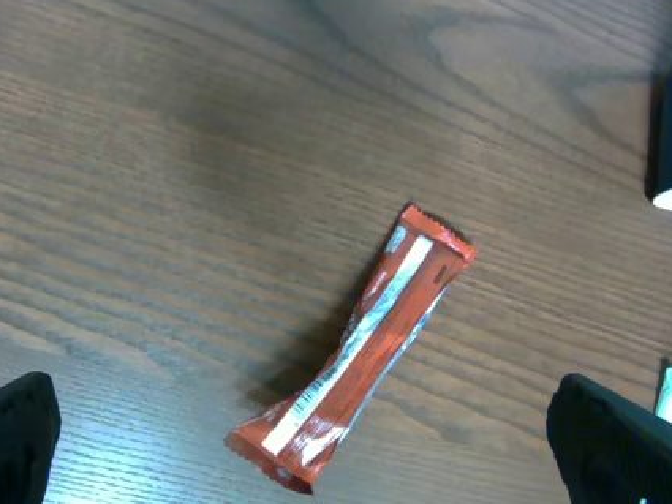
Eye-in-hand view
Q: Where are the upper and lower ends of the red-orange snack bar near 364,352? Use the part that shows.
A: 449,227 and 272,486
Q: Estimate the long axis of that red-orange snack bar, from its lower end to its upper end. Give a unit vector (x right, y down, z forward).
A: x=0.57, y=-0.74, z=0.35
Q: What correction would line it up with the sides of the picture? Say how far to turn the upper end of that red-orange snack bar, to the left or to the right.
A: turn it 34° to the left
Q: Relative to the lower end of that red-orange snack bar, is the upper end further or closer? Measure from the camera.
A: further
